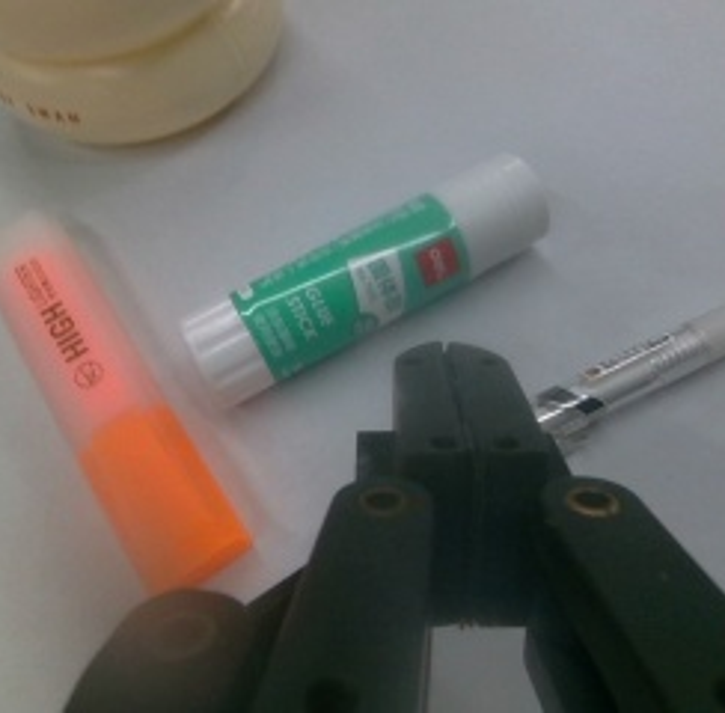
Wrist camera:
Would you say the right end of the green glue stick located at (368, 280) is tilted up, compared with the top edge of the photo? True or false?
True
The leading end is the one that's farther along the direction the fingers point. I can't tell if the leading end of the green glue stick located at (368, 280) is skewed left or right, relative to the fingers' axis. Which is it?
Right
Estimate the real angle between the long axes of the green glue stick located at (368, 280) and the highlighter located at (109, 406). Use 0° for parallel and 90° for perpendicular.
87 degrees
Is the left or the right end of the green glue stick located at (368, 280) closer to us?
The left end
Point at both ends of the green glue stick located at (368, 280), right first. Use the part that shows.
(538, 183) and (201, 376)
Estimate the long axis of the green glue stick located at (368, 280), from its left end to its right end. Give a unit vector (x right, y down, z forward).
(0.85, -0.51, 0.14)
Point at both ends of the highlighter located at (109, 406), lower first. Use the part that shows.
(200, 579) and (13, 221)
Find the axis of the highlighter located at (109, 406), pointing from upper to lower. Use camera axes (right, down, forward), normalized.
(0.55, 0.70, -0.45)
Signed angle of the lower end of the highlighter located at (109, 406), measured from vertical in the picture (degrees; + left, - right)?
-28
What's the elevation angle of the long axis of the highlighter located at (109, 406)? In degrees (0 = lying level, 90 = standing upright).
0 degrees
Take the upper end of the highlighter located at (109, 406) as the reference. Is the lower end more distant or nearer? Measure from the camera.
Nearer
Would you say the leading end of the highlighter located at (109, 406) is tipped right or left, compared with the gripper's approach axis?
Left
